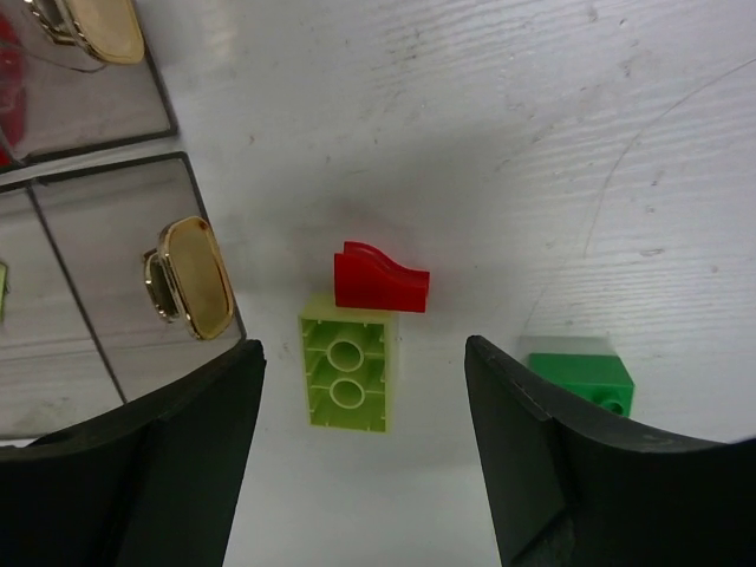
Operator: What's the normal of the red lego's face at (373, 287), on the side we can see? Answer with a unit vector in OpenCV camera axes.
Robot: [-0.11, 0.24, -0.96]
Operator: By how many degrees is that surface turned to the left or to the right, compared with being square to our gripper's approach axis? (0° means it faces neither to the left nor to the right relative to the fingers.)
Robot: Left by 7 degrees
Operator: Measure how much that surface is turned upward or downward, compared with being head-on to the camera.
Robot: Down by 15 degrees
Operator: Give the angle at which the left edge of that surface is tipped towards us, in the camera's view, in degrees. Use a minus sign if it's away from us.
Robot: -7
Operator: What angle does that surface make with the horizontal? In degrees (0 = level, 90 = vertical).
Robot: 9 degrees
